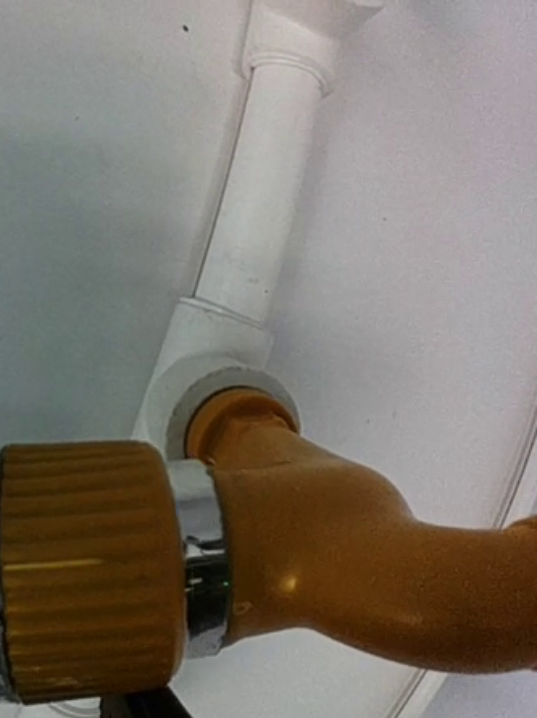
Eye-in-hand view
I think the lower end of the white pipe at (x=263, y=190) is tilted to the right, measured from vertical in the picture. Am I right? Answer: No
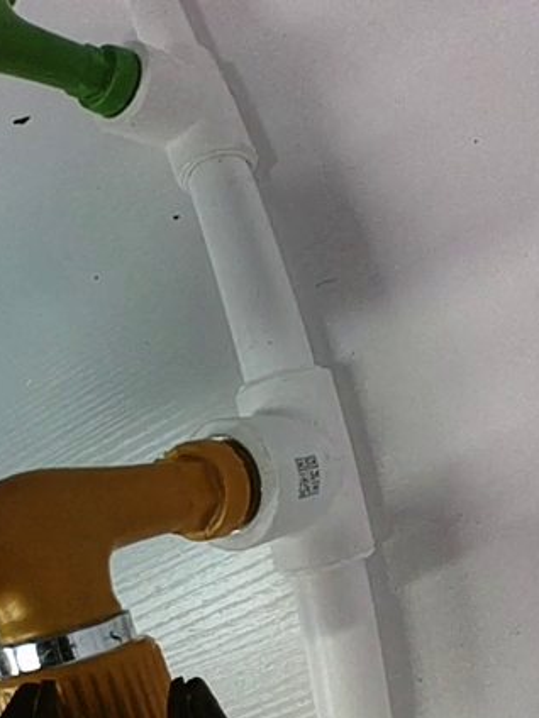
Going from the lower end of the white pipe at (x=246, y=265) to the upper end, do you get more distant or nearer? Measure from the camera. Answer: More distant
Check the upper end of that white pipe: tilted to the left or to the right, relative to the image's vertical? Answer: To the left
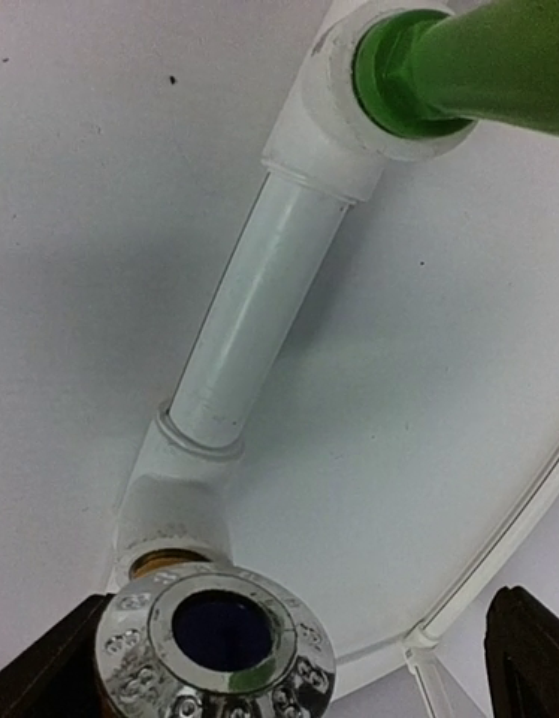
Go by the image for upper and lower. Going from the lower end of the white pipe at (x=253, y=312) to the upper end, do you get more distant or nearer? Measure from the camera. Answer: Nearer
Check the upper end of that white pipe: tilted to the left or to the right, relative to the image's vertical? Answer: To the right
